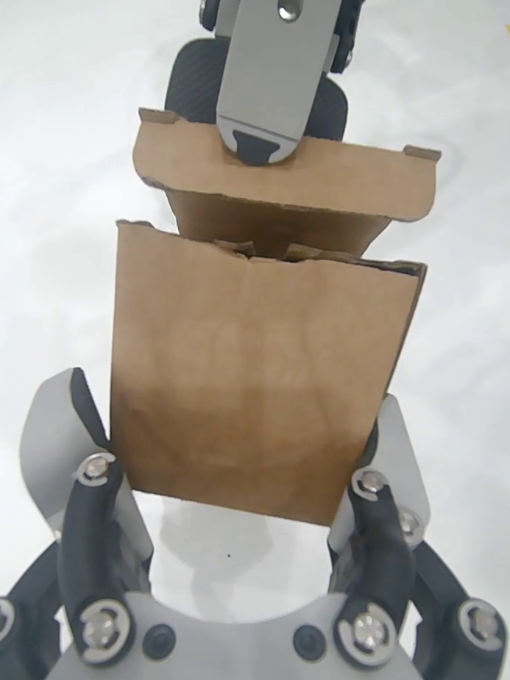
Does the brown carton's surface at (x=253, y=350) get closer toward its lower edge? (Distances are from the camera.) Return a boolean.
false
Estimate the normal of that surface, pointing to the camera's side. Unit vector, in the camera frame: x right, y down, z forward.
x=-0.01, y=0.16, z=-0.99
